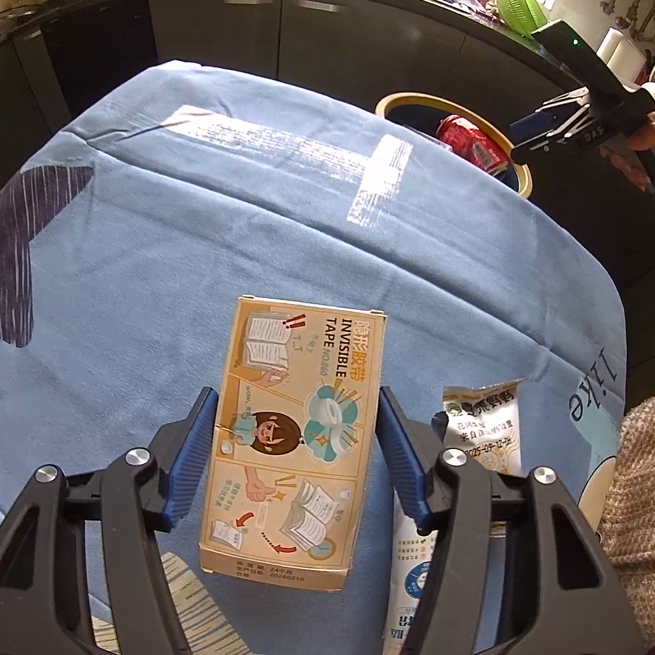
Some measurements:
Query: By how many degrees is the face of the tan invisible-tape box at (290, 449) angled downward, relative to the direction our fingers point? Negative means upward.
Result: -36
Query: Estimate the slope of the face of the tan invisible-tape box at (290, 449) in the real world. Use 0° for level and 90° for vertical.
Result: 8°
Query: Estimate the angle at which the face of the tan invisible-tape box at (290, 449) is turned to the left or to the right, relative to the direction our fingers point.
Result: 5° left
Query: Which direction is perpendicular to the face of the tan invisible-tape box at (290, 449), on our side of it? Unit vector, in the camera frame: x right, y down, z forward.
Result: [0.04, -0.31, -0.95]
